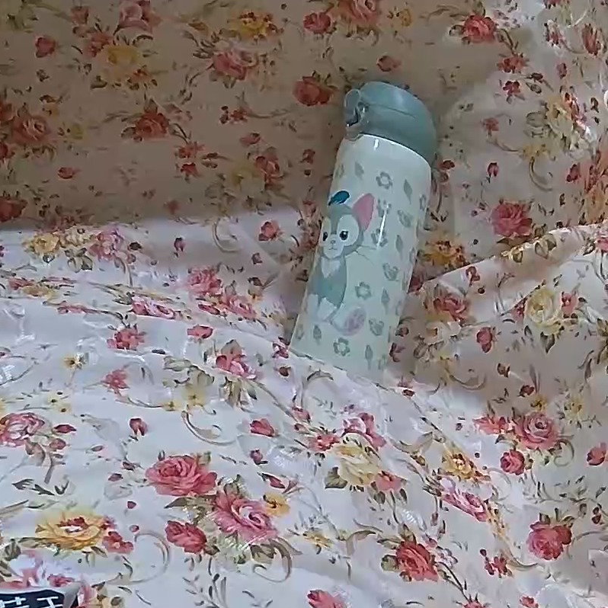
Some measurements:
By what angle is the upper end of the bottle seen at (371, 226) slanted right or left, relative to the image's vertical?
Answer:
11° right
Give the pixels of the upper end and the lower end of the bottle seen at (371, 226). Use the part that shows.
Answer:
(390, 84) and (337, 367)
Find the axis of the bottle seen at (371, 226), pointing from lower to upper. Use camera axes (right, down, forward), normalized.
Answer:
[0.28, -0.96, 0.03]
